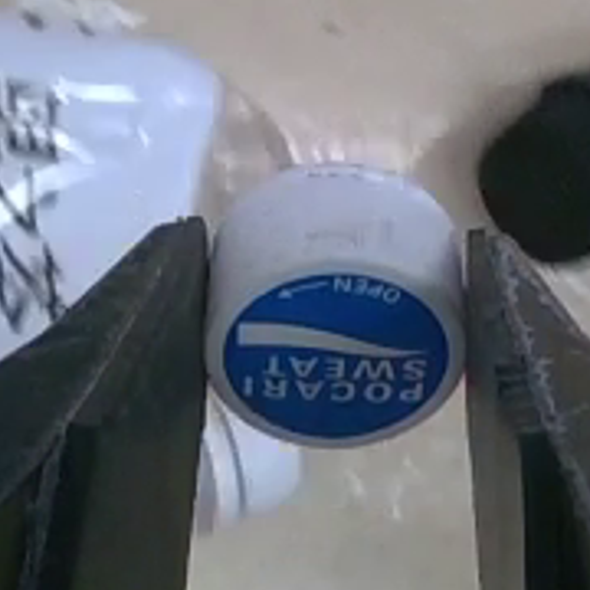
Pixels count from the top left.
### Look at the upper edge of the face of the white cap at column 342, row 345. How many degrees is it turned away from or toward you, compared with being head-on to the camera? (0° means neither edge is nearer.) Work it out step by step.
Normal (right, down, forward): [-0.02, 0.59, -0.81]
Result: Toward by 38°.

